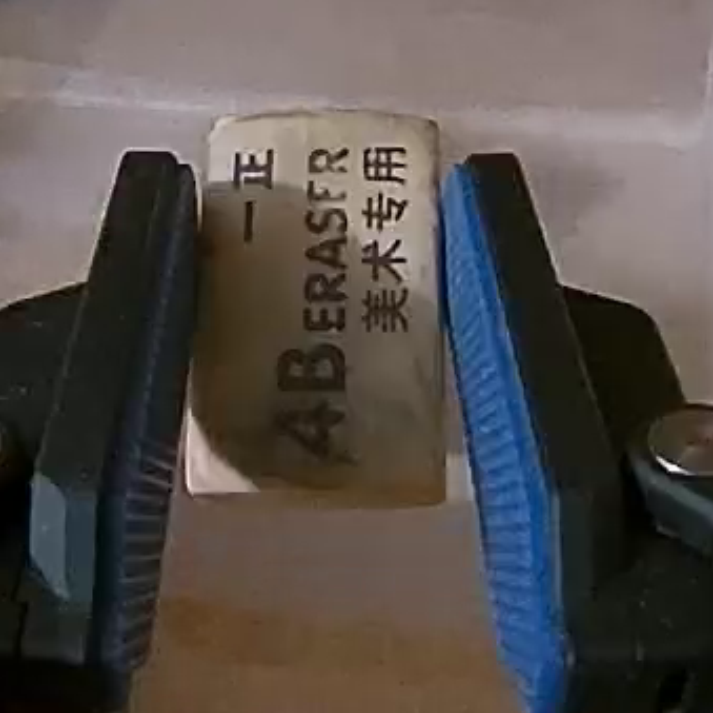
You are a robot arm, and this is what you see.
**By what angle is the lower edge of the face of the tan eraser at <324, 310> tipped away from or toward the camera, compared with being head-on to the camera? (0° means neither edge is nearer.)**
27 degrees toward

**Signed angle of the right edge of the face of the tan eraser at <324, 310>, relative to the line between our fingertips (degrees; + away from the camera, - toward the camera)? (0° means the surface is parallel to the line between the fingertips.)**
4

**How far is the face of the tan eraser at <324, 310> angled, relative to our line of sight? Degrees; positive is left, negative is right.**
-6

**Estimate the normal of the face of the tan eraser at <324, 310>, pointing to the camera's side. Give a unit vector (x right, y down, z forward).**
[0.11, -0.41, -0.90]

